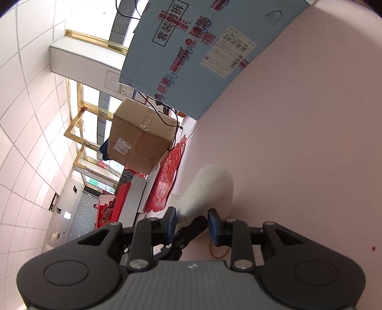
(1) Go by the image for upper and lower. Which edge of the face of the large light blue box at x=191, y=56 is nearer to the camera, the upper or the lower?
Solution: Upper.
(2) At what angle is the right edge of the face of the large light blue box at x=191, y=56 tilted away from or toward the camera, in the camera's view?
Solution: Toward by 14 degrees.
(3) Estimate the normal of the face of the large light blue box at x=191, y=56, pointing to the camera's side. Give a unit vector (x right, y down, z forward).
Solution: [-0.22, 0.78, -0.58]
